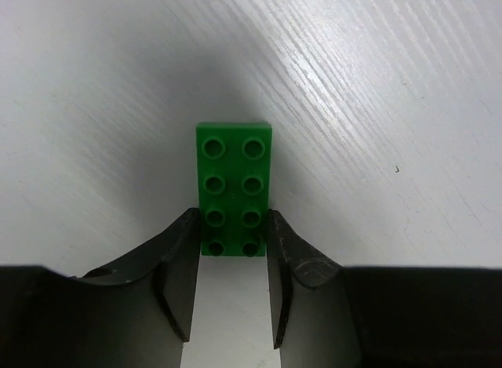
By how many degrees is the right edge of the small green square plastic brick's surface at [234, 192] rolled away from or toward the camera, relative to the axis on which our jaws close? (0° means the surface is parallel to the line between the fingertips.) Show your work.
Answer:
Normal (right, down, forward): x=0.03, y=0.38, z=-0.92
Line between the fingertips: x=1.00, y=0.00, z=0.01
Result: 1 degree away from the camera
